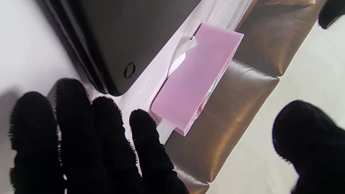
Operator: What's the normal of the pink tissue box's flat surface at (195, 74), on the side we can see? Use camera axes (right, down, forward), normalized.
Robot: (-0.12, -0.30, -0.95)
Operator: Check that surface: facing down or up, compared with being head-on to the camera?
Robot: Up
